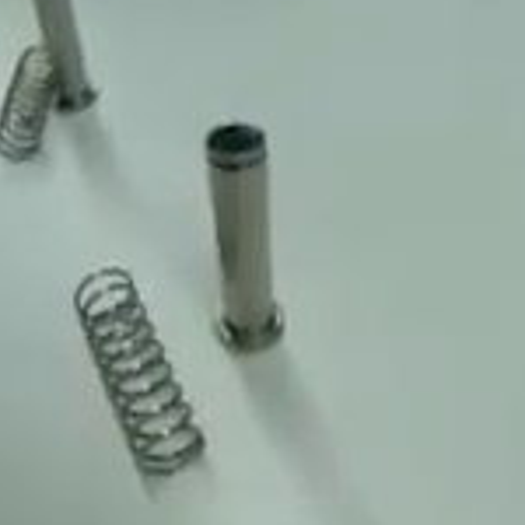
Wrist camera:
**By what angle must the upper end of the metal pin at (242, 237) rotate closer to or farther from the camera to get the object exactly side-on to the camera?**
Turn it farther from the camera by 47 degrees.

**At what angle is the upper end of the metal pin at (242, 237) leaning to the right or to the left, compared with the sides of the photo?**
Left by 4 degrees.

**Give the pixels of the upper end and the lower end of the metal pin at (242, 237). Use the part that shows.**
(234, 123) and (250, 351)

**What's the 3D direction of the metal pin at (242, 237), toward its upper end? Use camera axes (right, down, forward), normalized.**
x=-0.03, y=-0.67, z=-0.74

